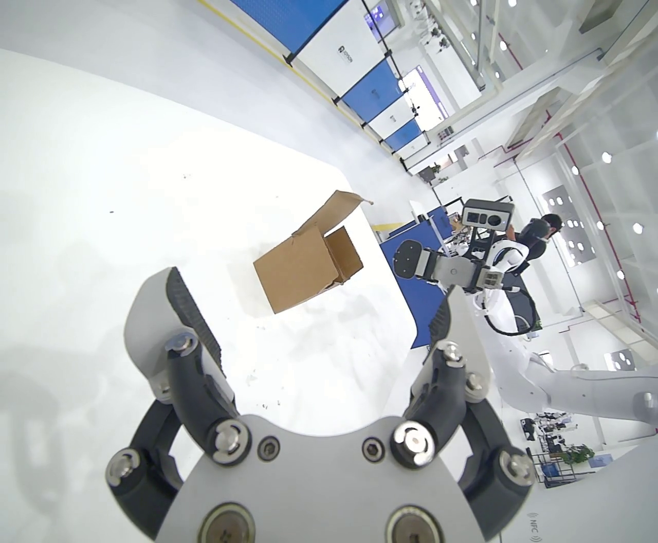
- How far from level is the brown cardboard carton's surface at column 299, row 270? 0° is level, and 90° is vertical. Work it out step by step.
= Normal (right, down, forward): x=-0.39, y=0.06, z=-0.92
Up: x=0.77, y=-0.40, z=-0.50
Result: 83 degrees
